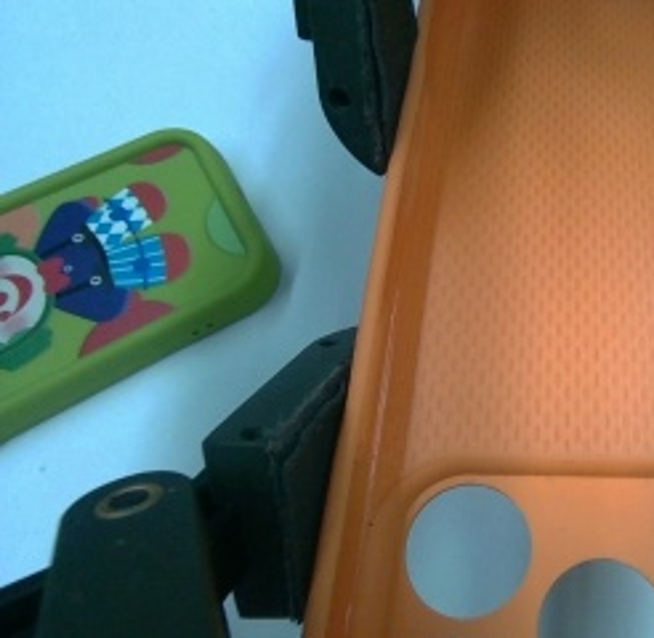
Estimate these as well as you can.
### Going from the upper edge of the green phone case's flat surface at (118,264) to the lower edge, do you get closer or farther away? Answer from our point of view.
Closer

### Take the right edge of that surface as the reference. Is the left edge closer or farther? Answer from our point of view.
Farther

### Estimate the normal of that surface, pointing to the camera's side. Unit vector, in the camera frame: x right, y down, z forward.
[-0.32, -0.41, -0.85]

